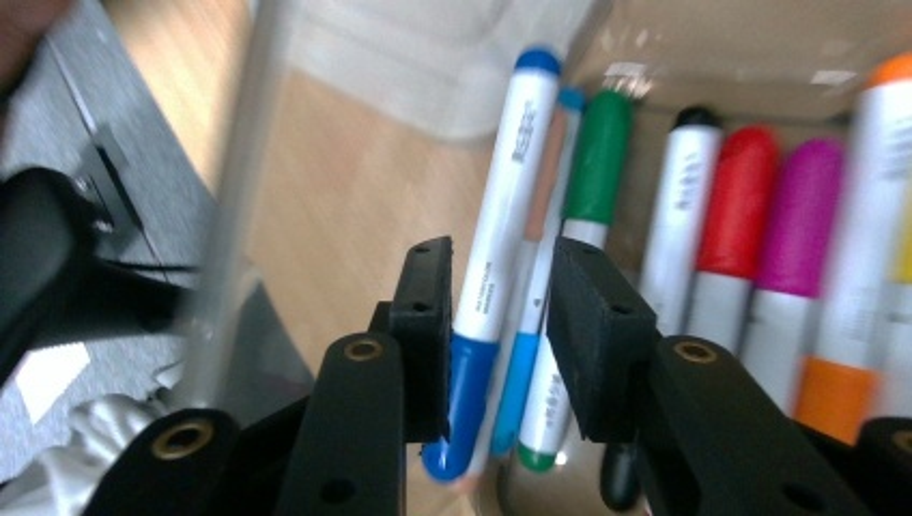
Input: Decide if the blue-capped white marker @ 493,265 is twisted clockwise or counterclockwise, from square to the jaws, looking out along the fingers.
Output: clockwise
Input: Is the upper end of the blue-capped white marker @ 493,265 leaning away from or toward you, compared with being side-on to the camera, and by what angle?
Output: toward me by 4°
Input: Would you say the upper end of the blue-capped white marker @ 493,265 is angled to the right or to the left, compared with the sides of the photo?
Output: to the right
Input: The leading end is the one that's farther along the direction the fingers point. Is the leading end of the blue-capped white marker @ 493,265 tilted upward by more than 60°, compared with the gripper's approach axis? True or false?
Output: true
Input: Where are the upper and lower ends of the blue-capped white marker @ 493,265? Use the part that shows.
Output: 538,49 and 448,482
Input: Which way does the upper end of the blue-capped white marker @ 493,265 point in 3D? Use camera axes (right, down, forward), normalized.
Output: x=0.20, y=-0.98, z=-0.05
